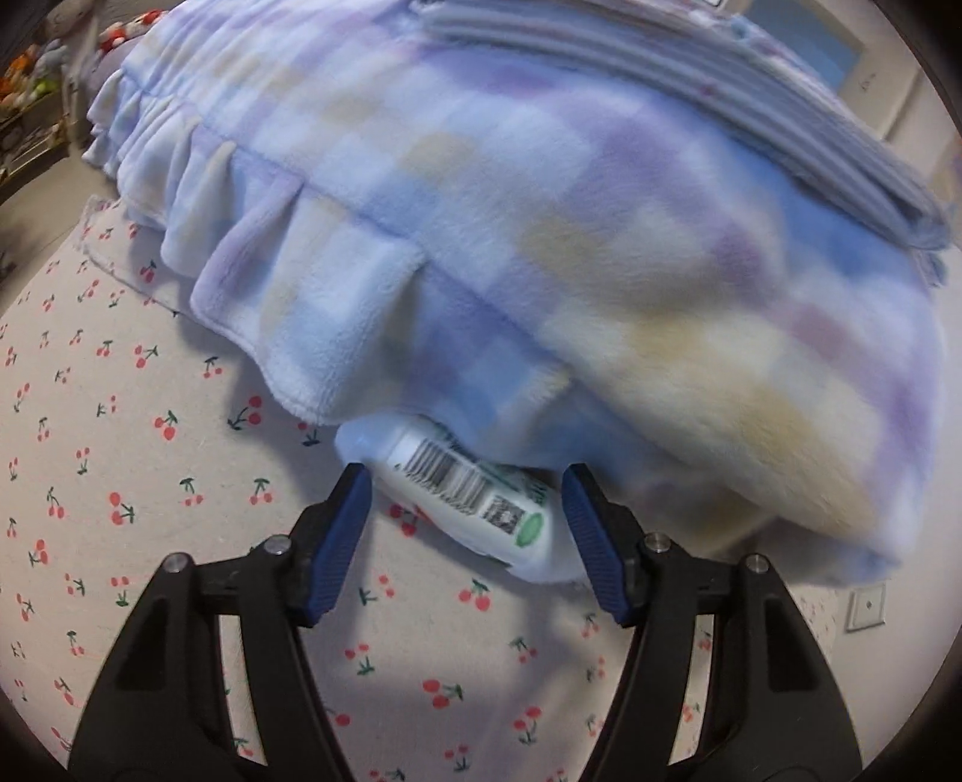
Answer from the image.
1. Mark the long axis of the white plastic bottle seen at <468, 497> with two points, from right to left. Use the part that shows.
<592, 570> and <348, 415>
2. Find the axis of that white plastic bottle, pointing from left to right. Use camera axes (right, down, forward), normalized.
x=0.83, y=0.56, z=0.04
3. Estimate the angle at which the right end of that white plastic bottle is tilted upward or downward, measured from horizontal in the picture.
32 degrees down.
